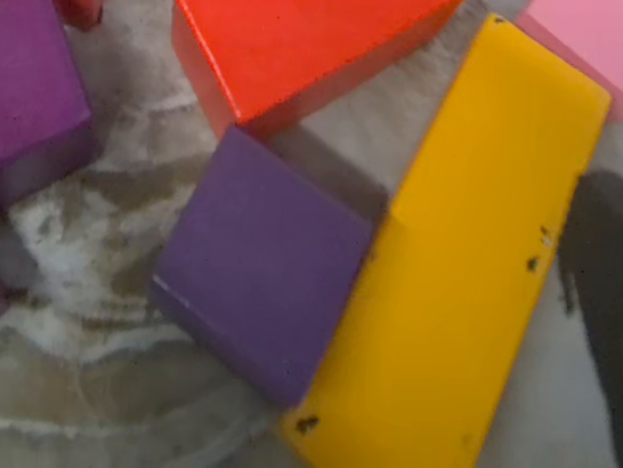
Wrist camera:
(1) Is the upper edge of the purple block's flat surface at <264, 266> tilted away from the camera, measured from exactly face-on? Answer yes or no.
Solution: yes
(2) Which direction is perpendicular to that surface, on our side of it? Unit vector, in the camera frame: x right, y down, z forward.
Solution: (0.15, -0.17, -0.97)
